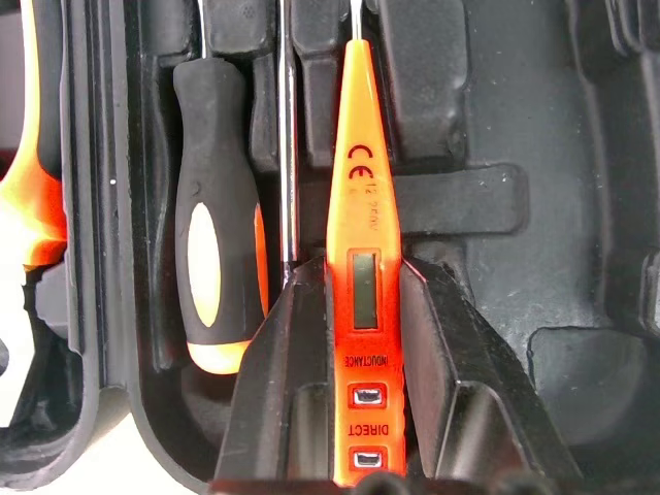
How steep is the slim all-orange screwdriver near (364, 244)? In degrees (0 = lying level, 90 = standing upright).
5 degrees
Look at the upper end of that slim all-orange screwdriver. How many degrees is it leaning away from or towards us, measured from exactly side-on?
away by 7 degrees
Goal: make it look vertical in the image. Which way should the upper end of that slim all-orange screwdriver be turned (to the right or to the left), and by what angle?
turn it right by 2 degrees
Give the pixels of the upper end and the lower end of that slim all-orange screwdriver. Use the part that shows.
(356, 0) and (371, 485)
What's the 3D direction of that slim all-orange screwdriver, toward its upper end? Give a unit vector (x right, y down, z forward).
x=-0.02, y=-1.00, z=0.09
